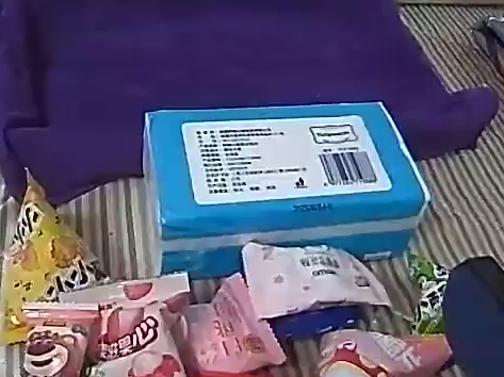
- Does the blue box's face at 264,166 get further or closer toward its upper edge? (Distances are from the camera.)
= further
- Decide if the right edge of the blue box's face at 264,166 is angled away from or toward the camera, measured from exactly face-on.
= away
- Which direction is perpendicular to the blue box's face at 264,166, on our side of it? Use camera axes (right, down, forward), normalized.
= [0.13, -0.66, -0.74]
